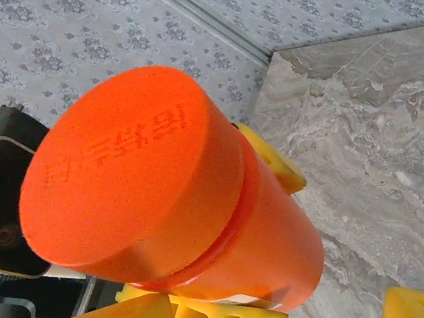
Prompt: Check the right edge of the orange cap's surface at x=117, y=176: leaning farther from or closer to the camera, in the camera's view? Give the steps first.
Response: Normal (right, down, forward): (-0.46, -0.45, -0.77)
Result: closer

